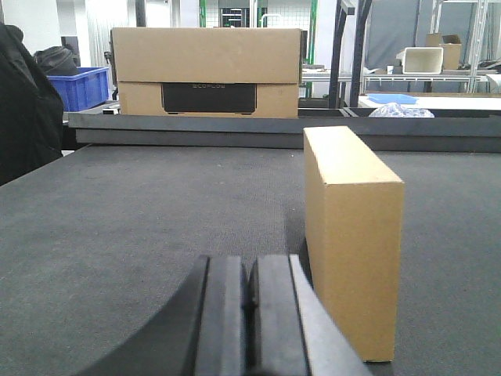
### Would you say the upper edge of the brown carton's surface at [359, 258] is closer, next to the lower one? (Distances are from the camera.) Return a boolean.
True

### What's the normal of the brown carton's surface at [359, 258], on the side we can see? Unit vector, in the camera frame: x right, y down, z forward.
(0.00, 0.34, -0.94)

